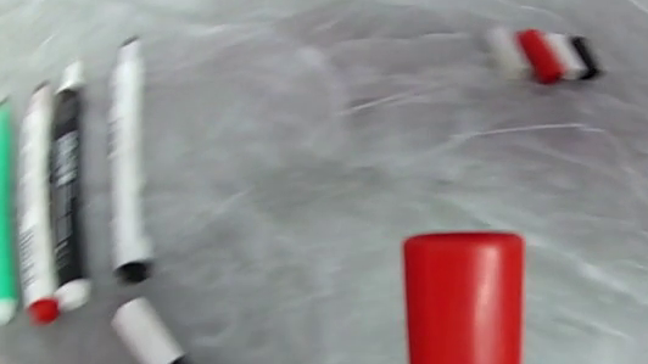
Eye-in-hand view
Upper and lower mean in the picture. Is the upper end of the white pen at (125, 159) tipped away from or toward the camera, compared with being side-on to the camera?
Away from the camera
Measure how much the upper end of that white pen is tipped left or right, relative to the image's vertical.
Left by 1°
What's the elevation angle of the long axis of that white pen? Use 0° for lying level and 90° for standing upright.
1°
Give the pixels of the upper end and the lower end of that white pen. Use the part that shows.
(131, 39) and (135, 282)
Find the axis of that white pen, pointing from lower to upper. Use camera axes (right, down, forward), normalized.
x=-0.23, y=-0.87, z=0.44
